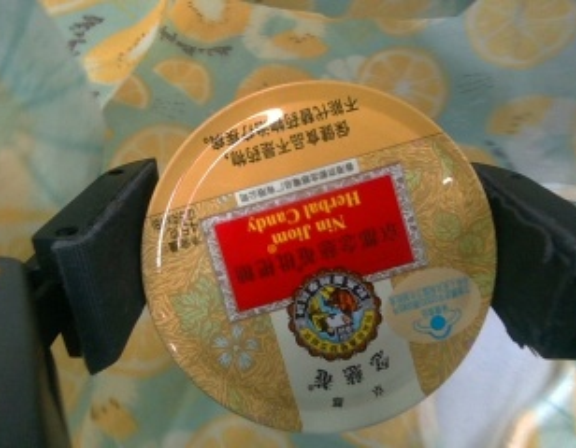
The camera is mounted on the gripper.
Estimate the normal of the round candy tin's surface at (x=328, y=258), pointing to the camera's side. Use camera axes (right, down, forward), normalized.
[0.03, 0.03, -1.00]

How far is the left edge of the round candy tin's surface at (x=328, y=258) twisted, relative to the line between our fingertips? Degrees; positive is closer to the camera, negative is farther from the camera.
1

